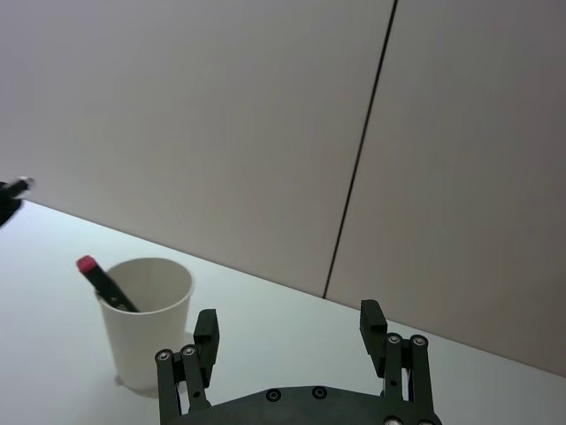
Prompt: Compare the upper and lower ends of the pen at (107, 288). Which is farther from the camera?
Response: the lower end

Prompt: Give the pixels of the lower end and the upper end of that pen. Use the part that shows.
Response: (134, 315) and (80, 259)

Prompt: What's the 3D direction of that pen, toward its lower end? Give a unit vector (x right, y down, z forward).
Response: x=0.25, y=0.73, z=0.64

